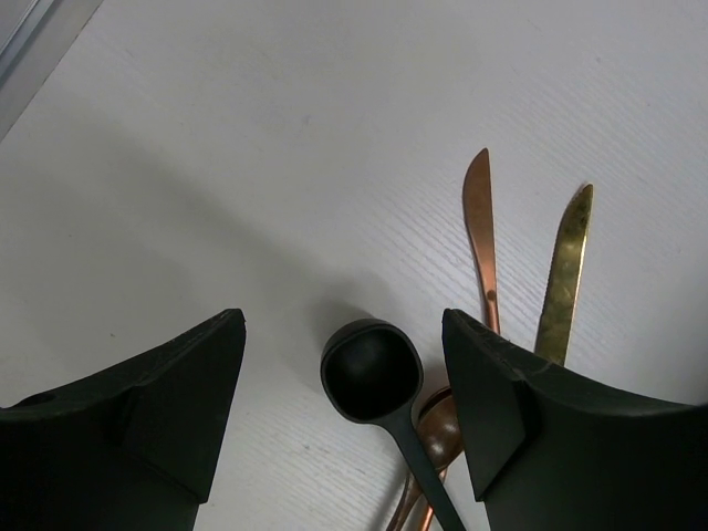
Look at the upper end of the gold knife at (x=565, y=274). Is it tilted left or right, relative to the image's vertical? Right.
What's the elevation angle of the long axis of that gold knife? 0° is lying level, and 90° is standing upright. 0°.
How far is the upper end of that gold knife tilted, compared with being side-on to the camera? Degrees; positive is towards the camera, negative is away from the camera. 0
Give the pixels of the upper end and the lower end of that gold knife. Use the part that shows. (x=583, y=183) and (x=548, y=362)
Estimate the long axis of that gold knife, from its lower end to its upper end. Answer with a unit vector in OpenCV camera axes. (0.16, -0.99, -0.05)
